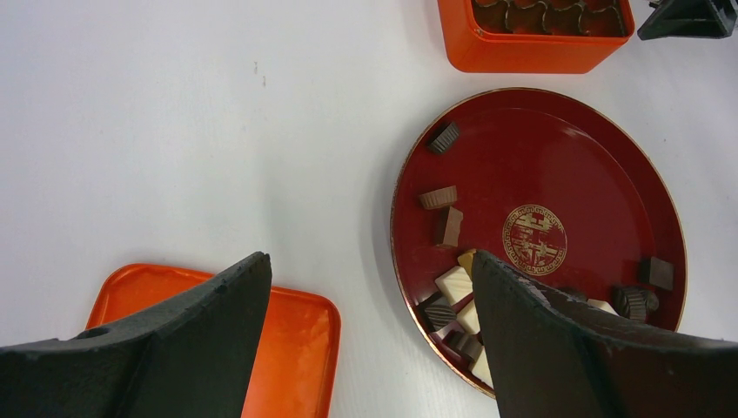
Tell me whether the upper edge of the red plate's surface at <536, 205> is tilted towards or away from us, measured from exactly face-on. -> away
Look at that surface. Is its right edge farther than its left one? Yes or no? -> yes
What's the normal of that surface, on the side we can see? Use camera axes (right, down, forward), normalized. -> [0.18, -0.24, -0.95]
